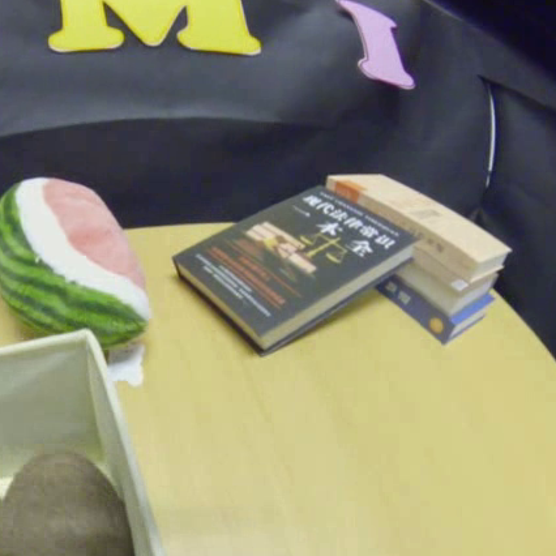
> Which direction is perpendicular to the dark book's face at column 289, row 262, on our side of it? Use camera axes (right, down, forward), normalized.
(-0.03, -0.69, -0.72)
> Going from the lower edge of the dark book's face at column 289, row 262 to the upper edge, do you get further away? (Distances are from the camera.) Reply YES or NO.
YES
